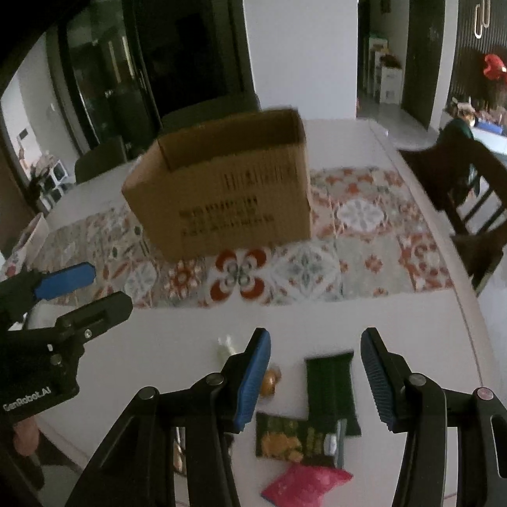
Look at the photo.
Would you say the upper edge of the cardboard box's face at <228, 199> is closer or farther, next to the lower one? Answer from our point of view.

closer

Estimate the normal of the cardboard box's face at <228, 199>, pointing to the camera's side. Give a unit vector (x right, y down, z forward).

(-0.01, 0.79, -0.61)

